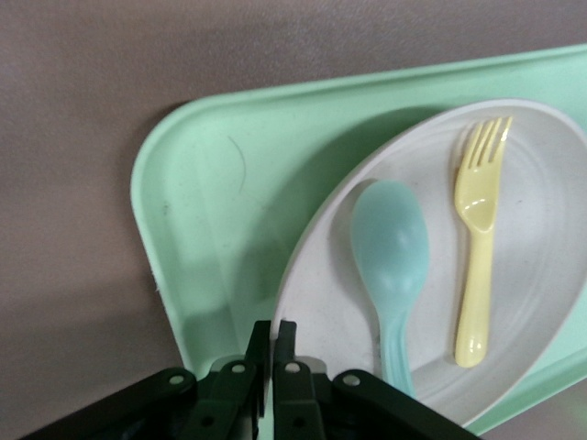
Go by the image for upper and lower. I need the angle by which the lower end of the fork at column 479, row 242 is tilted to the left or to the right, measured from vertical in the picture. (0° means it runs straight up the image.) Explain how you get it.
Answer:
Ends: lower column 474, row 369; upper column 482, row 118
Result: 2 degrees to the left
